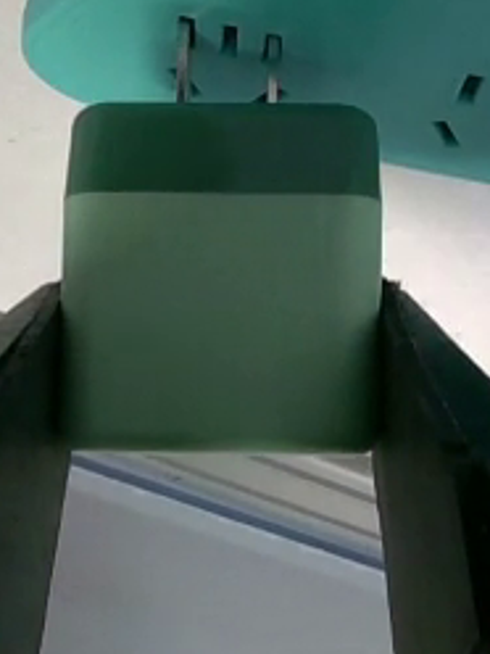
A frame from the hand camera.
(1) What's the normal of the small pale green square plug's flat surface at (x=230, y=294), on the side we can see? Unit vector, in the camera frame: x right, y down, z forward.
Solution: (-0.02, -0.04, -1.00)
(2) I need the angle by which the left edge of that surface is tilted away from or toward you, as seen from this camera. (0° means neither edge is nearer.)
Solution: 2° away from me
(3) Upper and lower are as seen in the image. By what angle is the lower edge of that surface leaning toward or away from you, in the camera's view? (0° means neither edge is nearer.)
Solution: 4° toward me
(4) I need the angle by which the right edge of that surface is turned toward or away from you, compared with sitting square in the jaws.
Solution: 0°
